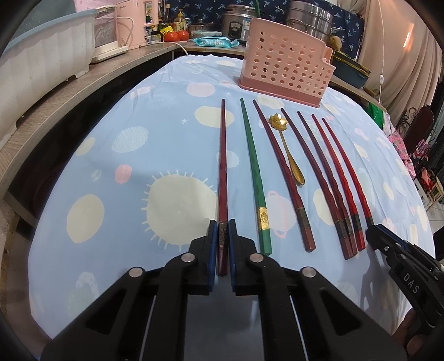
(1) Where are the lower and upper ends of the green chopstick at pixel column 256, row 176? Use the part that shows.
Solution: column 266, row 256 and column 241, row 97
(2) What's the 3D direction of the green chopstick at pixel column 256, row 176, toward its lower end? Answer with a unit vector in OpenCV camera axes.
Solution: [0.00, 0.80, -0.60]
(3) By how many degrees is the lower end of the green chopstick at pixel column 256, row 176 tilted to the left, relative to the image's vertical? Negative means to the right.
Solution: -9
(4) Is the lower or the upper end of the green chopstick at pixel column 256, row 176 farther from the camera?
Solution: Upper.
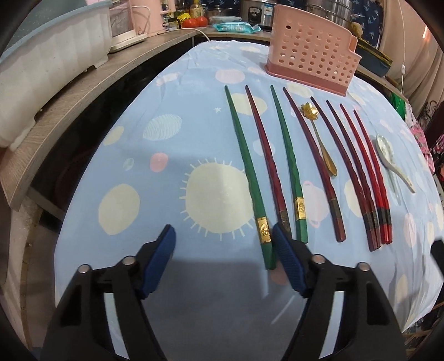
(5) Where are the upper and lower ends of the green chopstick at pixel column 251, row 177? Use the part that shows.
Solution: column 225, row 85 and column 271, row 269
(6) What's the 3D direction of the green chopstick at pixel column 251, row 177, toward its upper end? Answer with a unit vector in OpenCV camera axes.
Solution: [-0.12, -0.85, 0.51]
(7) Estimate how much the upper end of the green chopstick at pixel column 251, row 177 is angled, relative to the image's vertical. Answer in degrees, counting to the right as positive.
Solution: -14
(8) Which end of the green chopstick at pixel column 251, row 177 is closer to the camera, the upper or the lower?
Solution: Lower.
